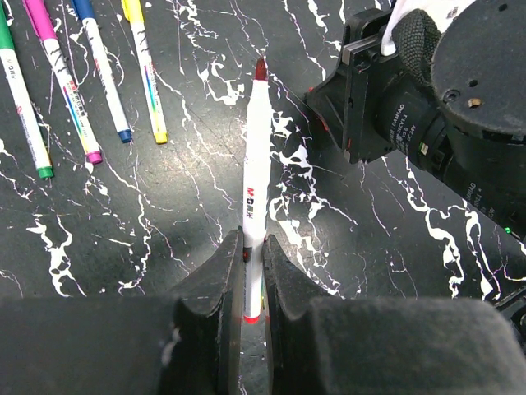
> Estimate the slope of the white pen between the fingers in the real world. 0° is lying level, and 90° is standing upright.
35 degrees
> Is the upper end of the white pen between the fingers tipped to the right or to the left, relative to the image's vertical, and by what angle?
right by 2 degrees
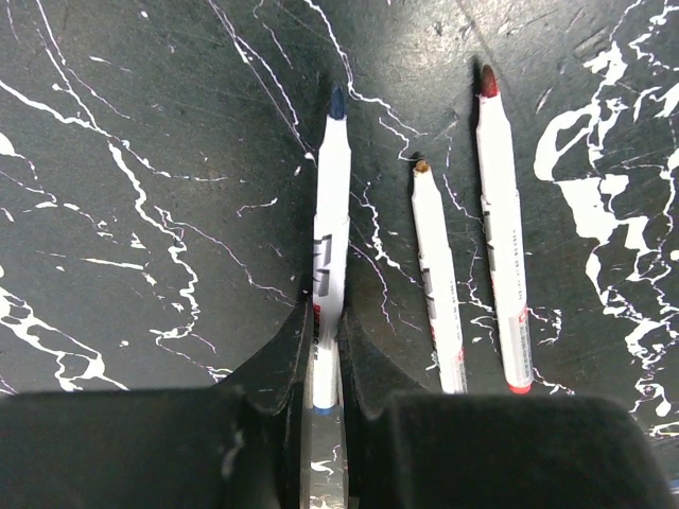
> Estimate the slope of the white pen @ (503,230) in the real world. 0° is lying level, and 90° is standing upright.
3 degrees
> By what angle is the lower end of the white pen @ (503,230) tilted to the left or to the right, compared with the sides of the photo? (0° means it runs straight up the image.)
right by 6 degrees
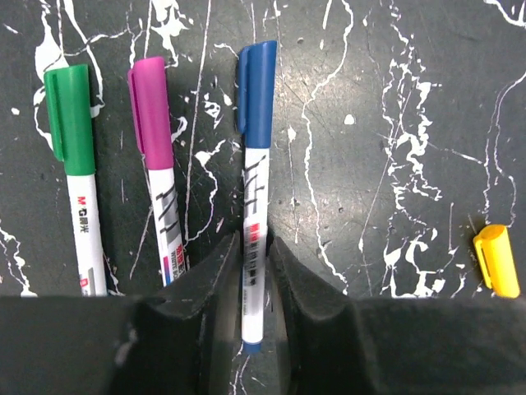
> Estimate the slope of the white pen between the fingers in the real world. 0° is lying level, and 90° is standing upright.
2 degrees
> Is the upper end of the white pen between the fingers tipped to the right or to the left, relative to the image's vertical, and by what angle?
right by 1 degree
